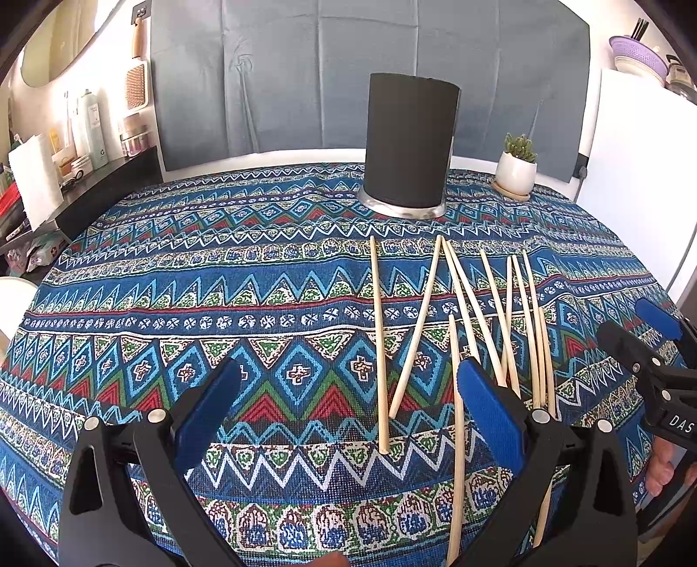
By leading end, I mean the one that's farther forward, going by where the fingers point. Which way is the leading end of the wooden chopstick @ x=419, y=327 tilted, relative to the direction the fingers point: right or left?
Right.

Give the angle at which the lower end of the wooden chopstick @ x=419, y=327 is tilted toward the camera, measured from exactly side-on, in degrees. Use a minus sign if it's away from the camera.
48

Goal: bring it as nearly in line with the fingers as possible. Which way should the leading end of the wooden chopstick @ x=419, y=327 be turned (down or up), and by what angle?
Turn it 27° down.

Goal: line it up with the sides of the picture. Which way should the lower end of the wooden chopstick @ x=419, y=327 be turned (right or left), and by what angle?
Turn it 15° right.

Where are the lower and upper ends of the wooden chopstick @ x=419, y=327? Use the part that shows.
x=391, y=417 and x=440, y=235

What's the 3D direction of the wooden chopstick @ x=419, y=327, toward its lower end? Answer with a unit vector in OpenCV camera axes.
[-0.37, 0.61, -0.70]

